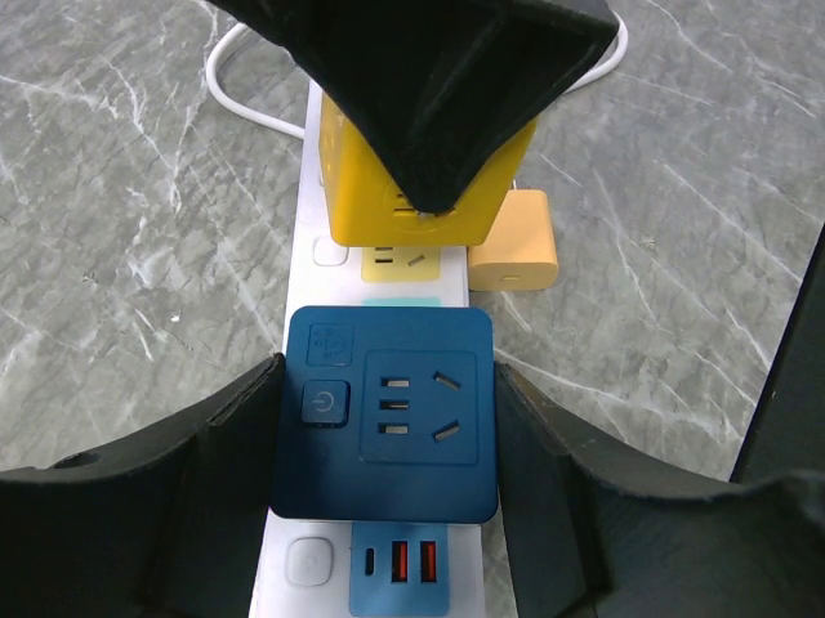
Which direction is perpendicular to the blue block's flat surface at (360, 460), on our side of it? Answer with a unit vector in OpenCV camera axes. x=-0.04, y=-0.37, z=-0.93
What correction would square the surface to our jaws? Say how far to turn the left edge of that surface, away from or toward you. Turn it toward me by 2°
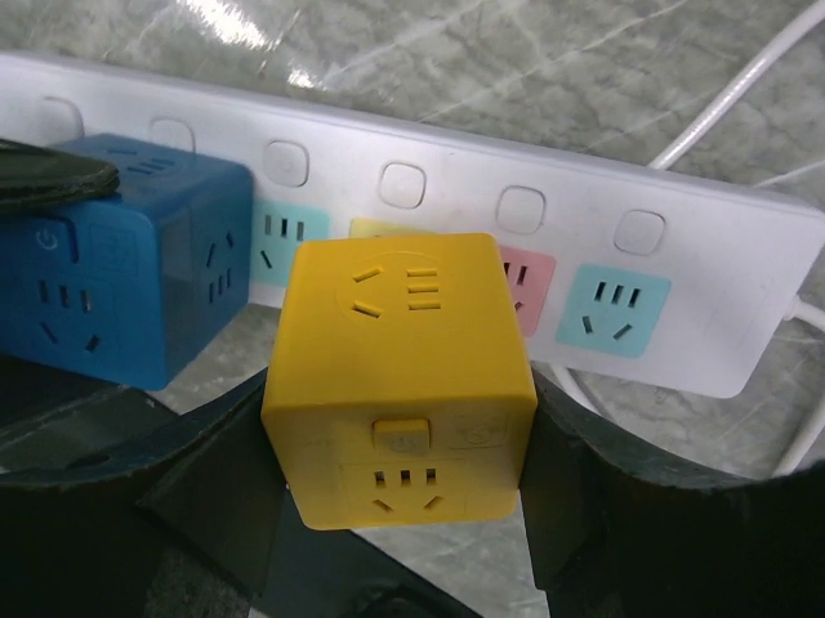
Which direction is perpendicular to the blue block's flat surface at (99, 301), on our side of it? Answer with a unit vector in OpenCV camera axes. x=-0.14, y=0.47, z=-0.87
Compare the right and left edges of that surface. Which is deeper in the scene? The left edge
